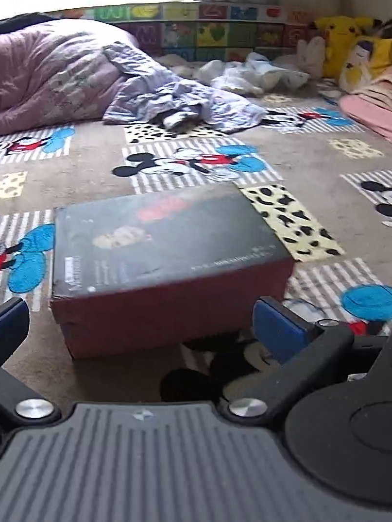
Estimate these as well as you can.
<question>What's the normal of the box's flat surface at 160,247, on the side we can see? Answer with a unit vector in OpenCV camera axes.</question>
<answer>[0.02, -0.77, -0.64]</answer>
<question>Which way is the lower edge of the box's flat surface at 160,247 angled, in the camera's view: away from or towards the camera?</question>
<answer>Towards the camera</answer>
